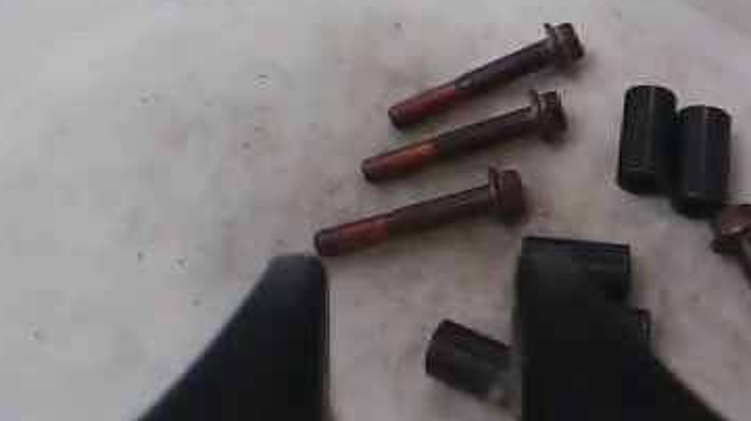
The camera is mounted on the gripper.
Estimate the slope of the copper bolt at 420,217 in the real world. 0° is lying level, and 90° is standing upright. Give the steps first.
Ends: right 524,190; left 315,246
Axis, left to right (right, down, forward): [0.94, -0.25, -0.25]
Up: [-0.26, -0.40, -0.88]
Result: 4°
